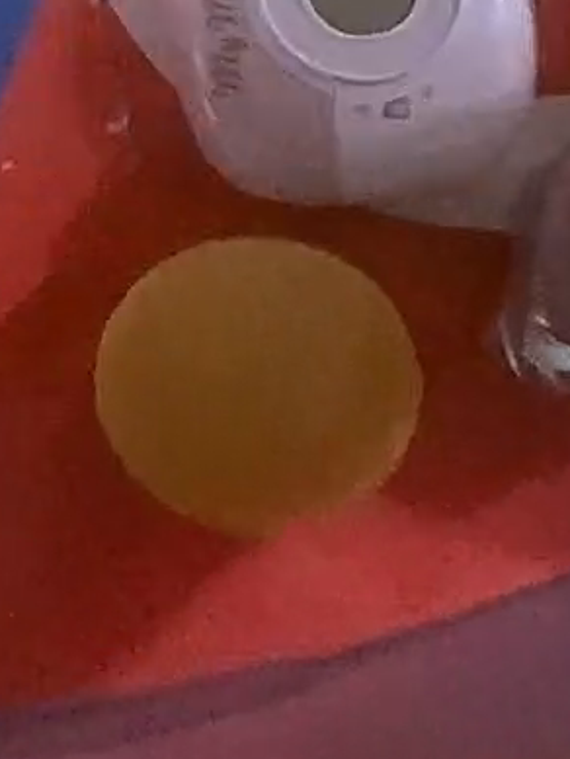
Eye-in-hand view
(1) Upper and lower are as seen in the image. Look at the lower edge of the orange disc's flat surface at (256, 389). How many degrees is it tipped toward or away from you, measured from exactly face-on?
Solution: Away by 3 degrees
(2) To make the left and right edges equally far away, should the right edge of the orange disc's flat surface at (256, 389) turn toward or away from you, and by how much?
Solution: Turn it toward me by 4 degrees
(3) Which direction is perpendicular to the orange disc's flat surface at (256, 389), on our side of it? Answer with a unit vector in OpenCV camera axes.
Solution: x=0.08, y=0.04, z=-1.00
